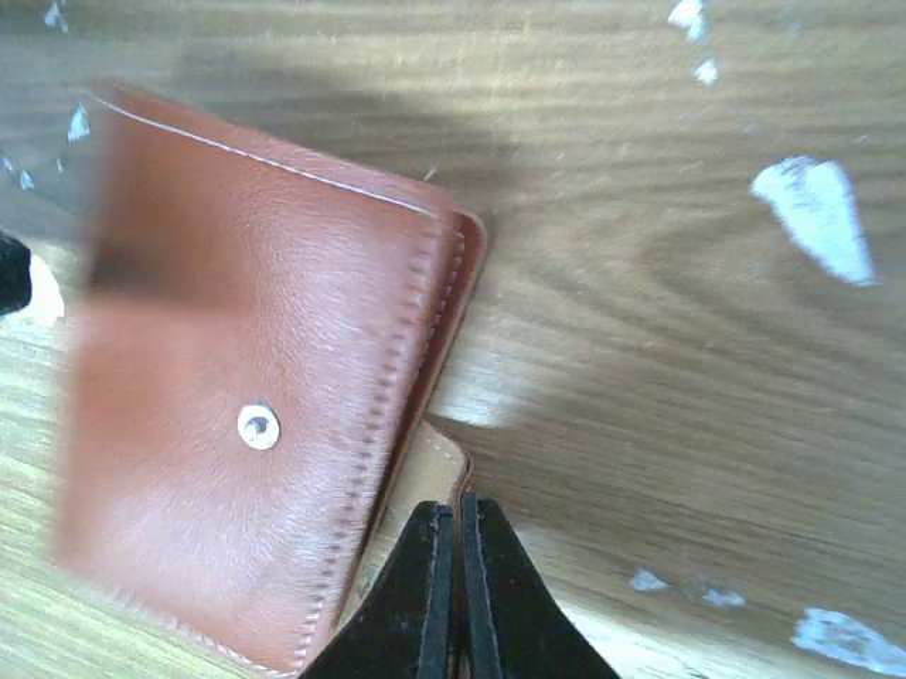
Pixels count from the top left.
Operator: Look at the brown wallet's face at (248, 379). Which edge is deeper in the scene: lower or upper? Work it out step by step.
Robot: Normal (right, down, forward): (-0.25, 0.14, -0.96)
Result: Lower.
